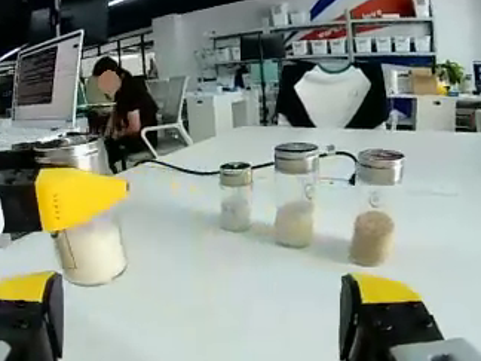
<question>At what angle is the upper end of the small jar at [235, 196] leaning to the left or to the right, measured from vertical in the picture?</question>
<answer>2° to the right.</answer>
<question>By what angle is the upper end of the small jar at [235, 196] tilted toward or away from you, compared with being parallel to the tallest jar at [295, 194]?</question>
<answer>1° away from me.</answer>
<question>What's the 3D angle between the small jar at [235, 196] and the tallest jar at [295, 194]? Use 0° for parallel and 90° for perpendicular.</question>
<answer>1°.</answer>
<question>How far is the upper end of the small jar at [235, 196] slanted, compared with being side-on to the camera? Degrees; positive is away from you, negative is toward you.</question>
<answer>-21</answer>
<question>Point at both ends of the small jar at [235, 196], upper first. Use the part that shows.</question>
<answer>[236, 162] and [234, 231]</answer>
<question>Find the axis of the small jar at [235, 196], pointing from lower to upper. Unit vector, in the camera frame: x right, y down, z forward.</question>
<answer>(0.03, -0.95, -0.31)</answer>
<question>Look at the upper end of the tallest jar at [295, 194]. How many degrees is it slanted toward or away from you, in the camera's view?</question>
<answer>22° toward me.</answer>
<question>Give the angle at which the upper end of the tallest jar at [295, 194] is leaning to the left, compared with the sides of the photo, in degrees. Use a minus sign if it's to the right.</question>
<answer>-4</answer>
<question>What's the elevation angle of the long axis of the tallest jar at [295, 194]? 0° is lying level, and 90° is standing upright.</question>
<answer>87°.</answer>
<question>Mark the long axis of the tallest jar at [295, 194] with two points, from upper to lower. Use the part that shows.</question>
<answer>[298, 142] and [290, 246]</answer>
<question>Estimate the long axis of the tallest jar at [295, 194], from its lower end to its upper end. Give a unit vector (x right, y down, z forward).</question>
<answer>(0.01, -0.95, -0.32)</answer>
